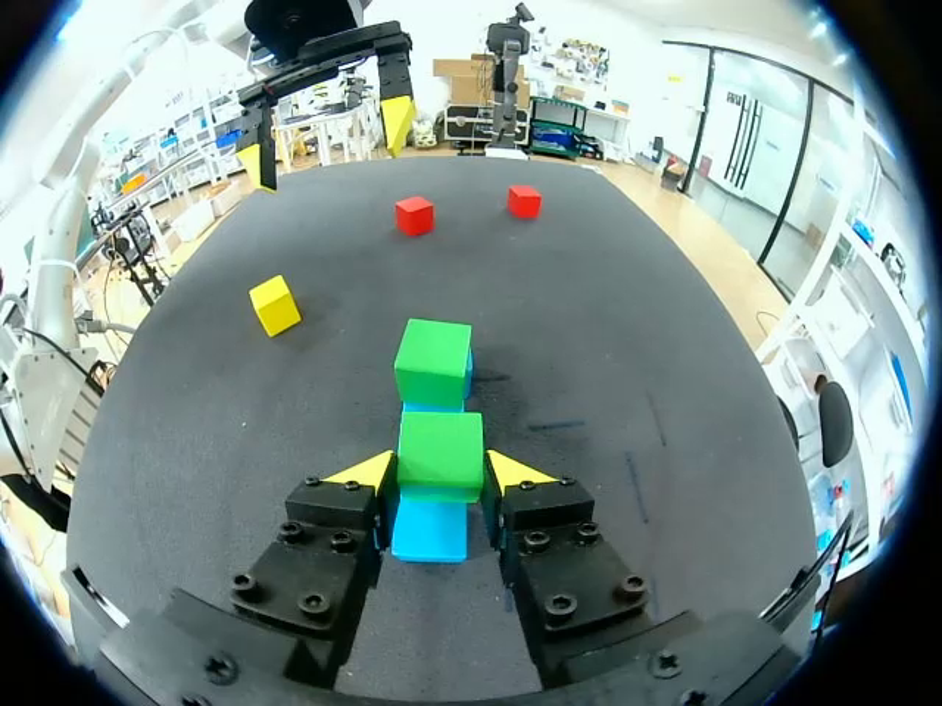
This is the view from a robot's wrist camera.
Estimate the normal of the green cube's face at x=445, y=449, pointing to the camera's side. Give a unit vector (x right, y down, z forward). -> x=0.05, y=-0.63, z=-0.78
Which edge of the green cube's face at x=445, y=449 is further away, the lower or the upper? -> upper
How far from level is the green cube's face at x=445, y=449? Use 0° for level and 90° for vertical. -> 1°
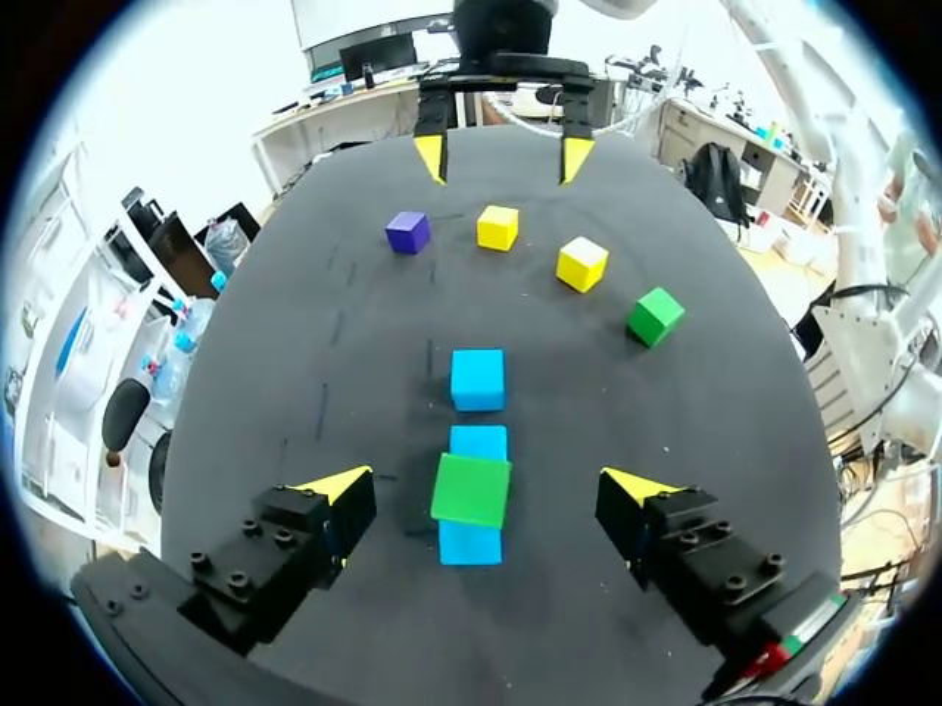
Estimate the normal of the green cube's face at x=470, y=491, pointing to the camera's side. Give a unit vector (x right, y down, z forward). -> x=-0.10, y=-0.52, z=-0.85
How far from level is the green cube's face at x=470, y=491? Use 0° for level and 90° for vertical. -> 1°
